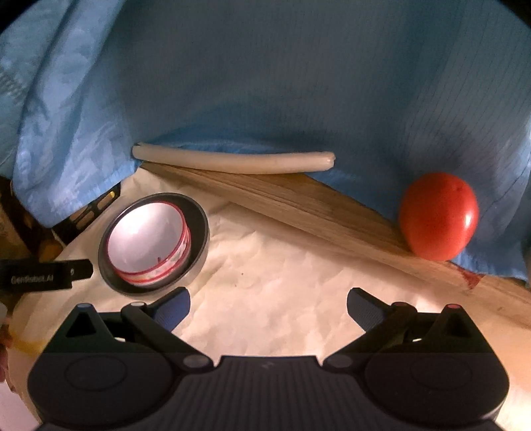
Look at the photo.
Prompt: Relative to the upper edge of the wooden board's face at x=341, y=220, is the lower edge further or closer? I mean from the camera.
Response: Closer.

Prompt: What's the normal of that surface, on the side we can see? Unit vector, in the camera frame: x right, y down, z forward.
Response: x=-0.09, y=-0.60, z=-0.80

